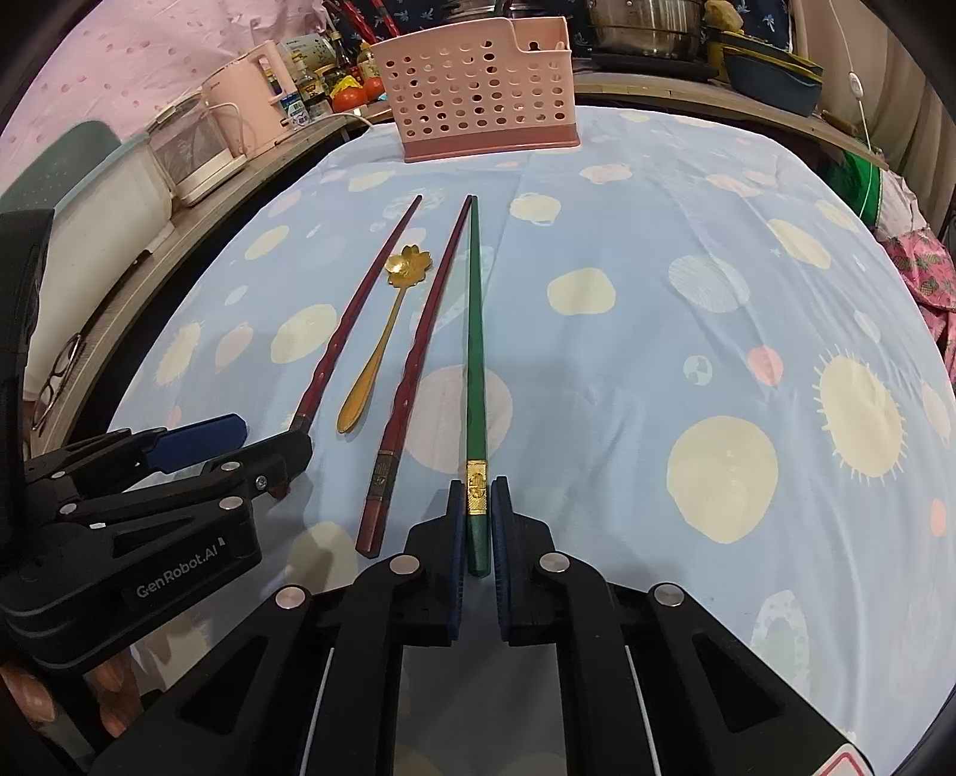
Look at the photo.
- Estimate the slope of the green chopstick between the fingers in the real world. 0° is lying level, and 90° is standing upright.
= 1 degree
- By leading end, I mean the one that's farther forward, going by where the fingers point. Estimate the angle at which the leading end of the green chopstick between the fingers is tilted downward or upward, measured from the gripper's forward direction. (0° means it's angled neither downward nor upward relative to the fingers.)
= 41 degrees up
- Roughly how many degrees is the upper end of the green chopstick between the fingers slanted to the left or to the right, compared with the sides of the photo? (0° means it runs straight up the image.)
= 0 degrees
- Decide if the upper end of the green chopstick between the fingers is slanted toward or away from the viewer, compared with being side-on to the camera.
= Away
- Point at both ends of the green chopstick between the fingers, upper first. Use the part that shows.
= column 474, row 196 and column 477, row 577
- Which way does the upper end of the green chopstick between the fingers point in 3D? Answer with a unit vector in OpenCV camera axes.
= x=-0.01, y=-0.81, z=0.59
